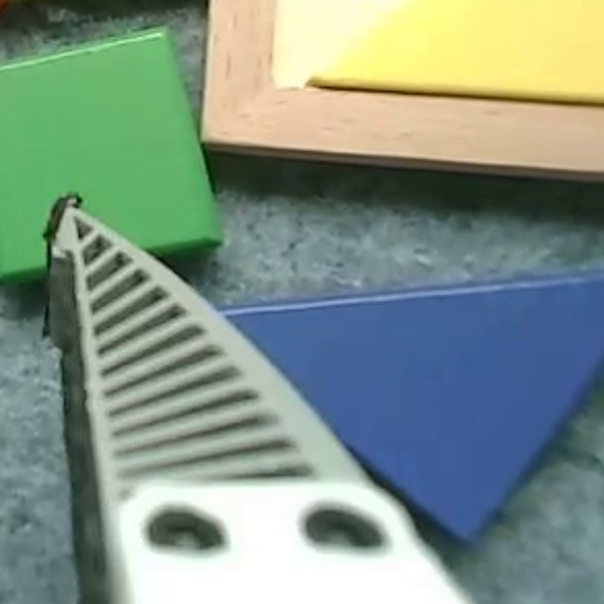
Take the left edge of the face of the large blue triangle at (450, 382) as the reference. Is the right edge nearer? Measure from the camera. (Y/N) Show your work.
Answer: Normal (right, down, forward): (0.13, -0.05, -0.99)
Result: N
